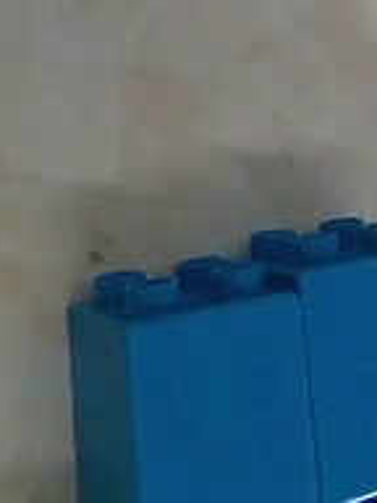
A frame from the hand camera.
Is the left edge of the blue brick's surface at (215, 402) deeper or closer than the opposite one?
Closer

